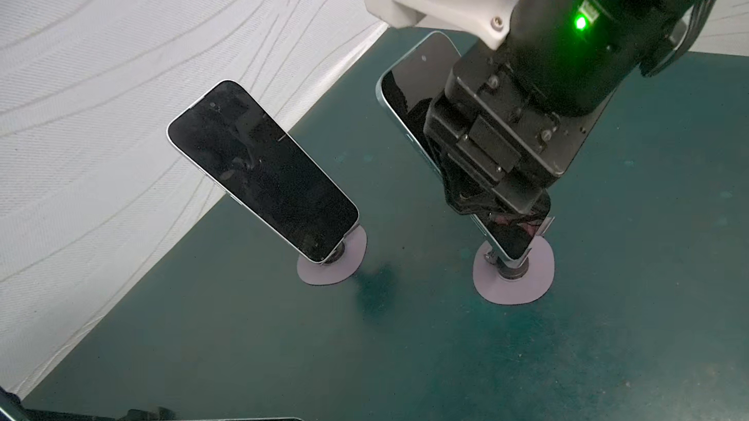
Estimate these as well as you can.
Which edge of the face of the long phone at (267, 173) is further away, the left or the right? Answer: the right edge
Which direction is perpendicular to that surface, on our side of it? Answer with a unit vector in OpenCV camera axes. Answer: (0.43, -0.06, -0.90)
